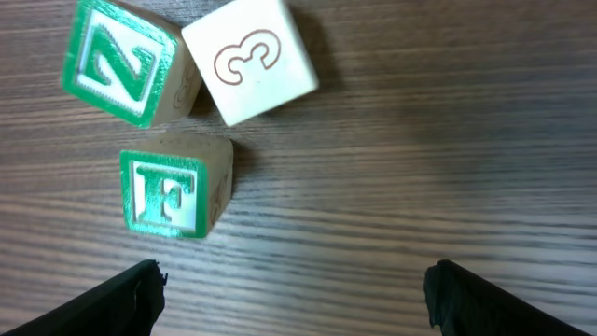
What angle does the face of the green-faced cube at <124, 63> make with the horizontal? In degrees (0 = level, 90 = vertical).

0 degrees

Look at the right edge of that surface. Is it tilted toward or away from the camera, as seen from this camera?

Toward

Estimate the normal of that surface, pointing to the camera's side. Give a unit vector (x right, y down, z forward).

(-0.08, 0.32, -0.94)

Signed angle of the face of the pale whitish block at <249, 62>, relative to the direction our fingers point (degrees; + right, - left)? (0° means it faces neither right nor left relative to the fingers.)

-6

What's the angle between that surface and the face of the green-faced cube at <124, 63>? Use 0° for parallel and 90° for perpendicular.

1 degree

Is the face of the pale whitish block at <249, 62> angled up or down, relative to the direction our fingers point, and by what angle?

Up by 7 degrees

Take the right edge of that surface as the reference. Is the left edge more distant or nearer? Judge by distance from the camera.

More distant

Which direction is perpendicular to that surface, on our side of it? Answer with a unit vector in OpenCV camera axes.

(-0.10, 0.33, -0.94)

